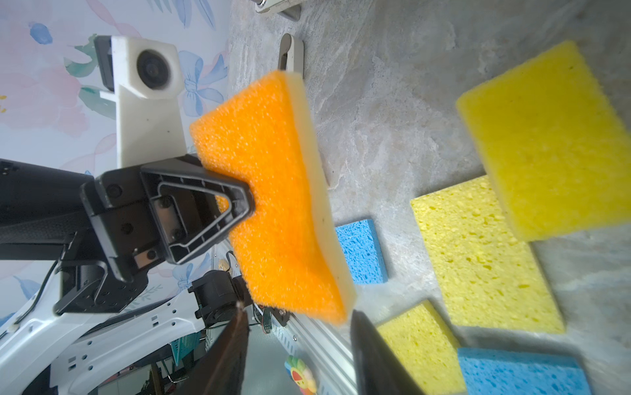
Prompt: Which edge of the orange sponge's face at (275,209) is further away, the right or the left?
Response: left

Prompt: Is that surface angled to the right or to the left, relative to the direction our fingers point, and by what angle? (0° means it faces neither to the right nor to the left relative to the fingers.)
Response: left by 30 degrees

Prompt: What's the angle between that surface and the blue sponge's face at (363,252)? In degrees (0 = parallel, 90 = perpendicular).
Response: 23 degrees

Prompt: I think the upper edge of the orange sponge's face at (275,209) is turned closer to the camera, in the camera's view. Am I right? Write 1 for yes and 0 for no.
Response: 1

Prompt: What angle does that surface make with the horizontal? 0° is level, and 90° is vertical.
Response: 21 degrees

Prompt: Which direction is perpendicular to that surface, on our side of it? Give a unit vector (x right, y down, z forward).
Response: (-0.43, 0.29, -0.85)

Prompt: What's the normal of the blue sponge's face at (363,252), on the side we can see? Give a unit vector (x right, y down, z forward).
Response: (-0.67, -0.01, -0.74)

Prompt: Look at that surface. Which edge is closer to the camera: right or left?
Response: right

